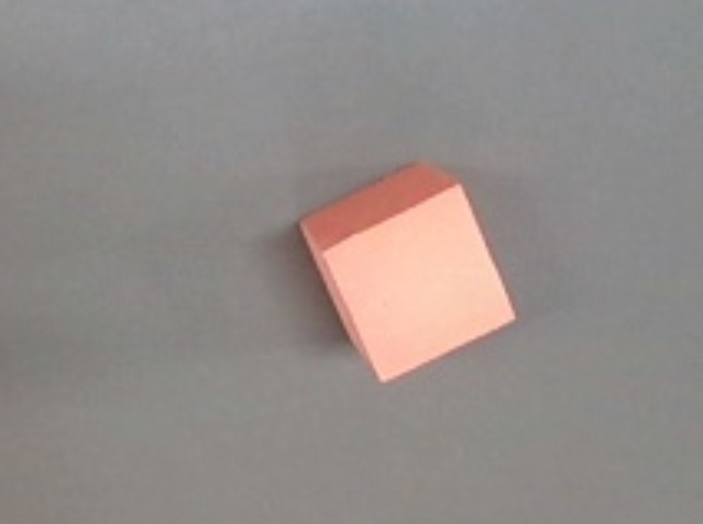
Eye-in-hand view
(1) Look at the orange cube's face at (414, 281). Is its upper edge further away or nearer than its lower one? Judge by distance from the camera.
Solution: Nearer
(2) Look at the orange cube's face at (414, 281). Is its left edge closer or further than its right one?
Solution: Closer
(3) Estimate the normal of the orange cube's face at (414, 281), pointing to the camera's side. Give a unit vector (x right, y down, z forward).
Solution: [0.19, 0.21, -0.96]
